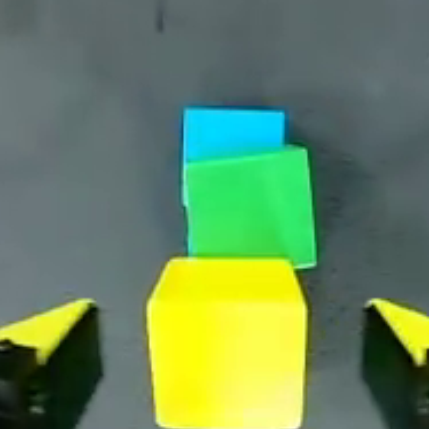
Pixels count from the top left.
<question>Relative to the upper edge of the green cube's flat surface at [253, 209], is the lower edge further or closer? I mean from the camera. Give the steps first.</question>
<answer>Normal (right, down, forward): [-0.07, 0.19, -0.98]
Result: Further.</answer>
